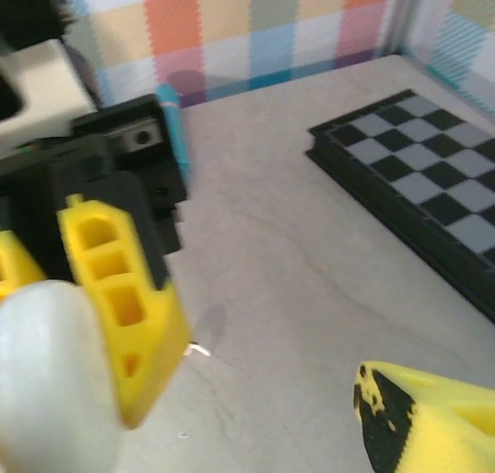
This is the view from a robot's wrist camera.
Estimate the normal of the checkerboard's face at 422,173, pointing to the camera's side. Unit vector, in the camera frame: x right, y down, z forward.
(0.01, -0.63, -0.78)
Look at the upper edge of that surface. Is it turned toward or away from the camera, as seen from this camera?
Away.
